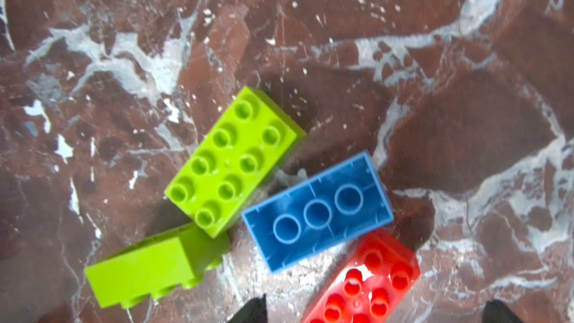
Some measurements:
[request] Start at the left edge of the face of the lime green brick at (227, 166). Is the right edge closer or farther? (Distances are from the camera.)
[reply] Closer
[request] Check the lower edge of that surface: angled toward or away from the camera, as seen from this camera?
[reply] Away from the camera
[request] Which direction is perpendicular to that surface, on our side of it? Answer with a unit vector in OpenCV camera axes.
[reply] [-0.32, 0.12, -0.94]
